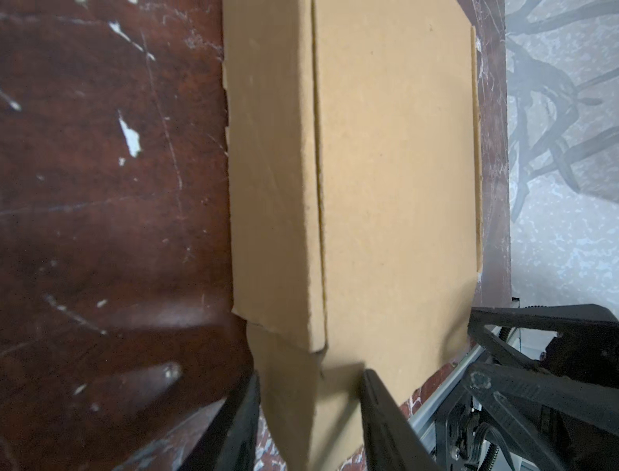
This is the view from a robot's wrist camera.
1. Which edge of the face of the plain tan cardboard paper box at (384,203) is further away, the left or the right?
the right edge
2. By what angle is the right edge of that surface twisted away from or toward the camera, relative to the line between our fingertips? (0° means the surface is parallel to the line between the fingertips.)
away from the camera by 43 degrees
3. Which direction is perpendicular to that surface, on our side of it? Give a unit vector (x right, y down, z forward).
(0.68, 0.03, -0.73)
